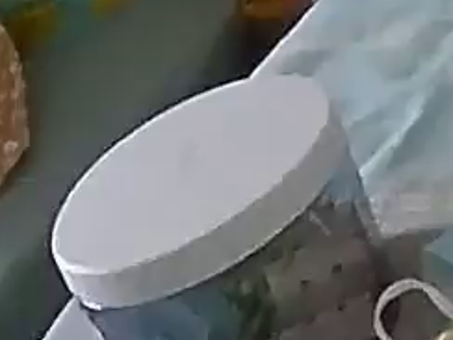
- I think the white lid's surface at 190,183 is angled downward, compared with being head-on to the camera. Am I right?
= Nope
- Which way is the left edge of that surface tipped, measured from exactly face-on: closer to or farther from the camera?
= Farther
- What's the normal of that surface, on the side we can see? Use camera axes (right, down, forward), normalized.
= [-0.39, -0.82, -0.42]
